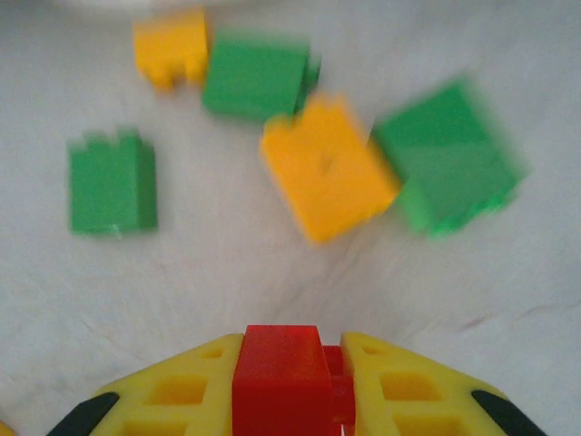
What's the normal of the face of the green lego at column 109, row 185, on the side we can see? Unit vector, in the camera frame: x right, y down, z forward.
[-0.15, -0.09, -0.98]

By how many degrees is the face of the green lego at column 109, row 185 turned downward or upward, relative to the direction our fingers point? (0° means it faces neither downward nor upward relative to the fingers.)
up by 31 degrees

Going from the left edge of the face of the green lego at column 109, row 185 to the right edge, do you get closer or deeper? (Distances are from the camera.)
closer

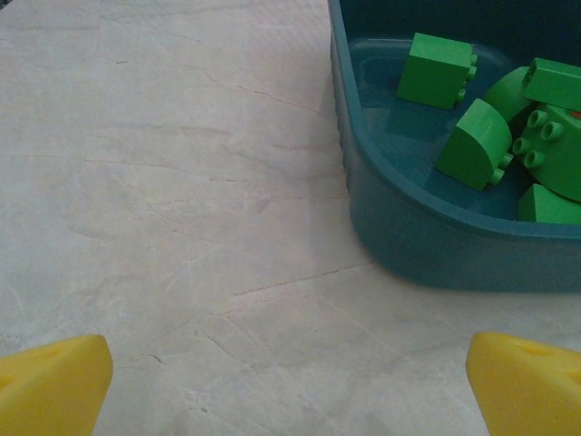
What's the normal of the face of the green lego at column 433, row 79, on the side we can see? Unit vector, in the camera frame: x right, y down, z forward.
[-0.33, 0.76, -0.56]

